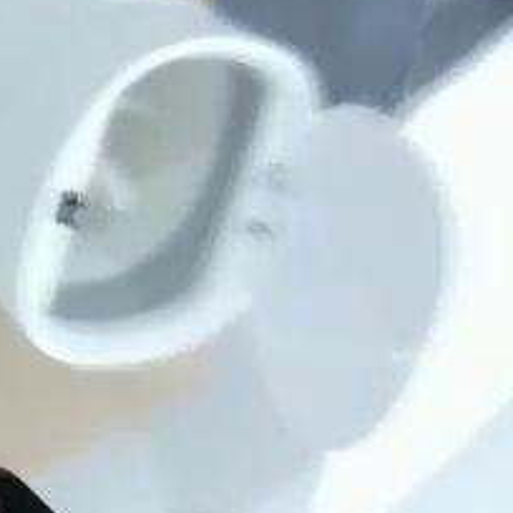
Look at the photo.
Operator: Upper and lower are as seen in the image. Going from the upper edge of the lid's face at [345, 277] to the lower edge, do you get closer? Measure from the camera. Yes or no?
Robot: Yes.
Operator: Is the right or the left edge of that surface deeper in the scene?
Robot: Left.
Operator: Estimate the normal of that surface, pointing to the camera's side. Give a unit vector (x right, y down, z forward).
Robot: [-0.81, -0.18, -0.56]
